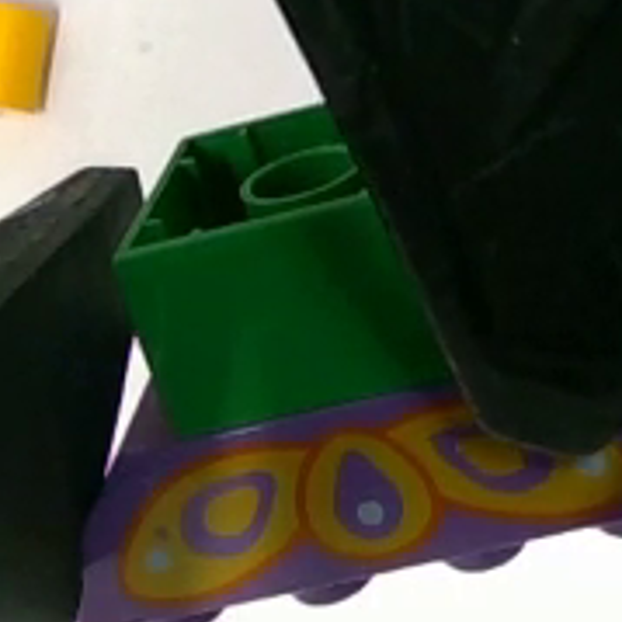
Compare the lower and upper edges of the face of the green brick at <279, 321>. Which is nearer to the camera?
The upper edge.
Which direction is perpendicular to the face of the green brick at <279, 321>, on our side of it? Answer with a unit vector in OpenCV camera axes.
(-0.07, 0.43, -0.90)
